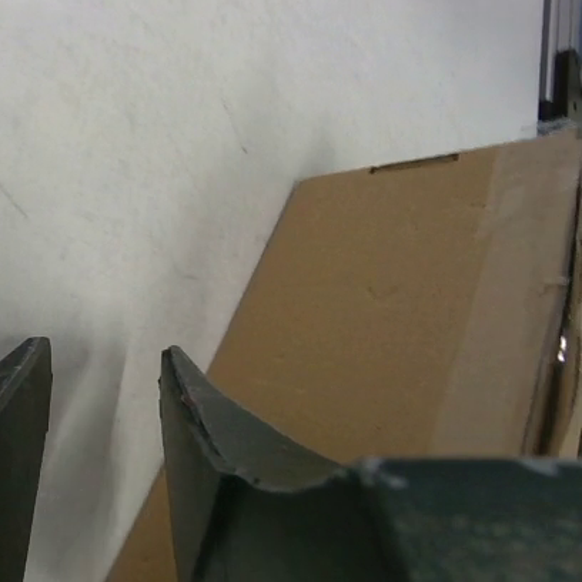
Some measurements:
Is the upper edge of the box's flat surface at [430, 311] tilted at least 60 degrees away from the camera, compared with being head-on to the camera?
no

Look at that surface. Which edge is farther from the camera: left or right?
the left edge

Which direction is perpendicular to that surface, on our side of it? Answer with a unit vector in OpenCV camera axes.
[-0.44, -0.59, -0.68]

